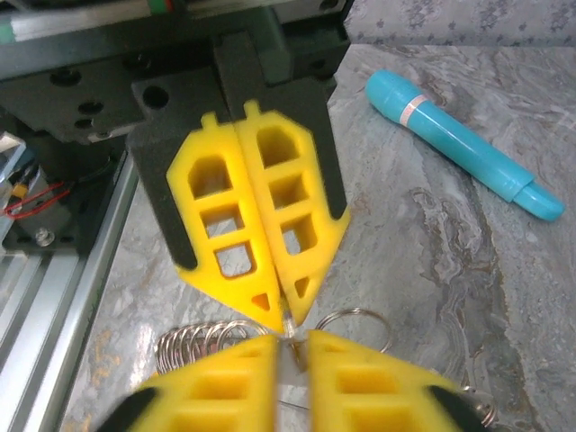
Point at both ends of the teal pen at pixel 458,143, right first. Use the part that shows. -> 559,217 and 369,78
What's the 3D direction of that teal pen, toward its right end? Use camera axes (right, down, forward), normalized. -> (0.59, 0.67, -0.44)
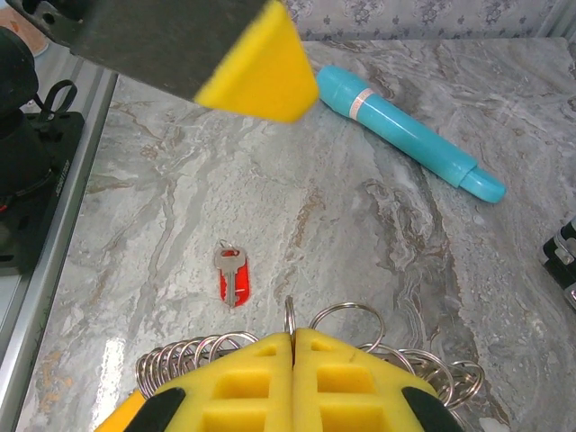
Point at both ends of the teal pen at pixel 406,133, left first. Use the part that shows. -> 318,74 and 501,198
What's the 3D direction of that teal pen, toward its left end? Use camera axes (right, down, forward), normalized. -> (-0.67, -0.63, 0.38)
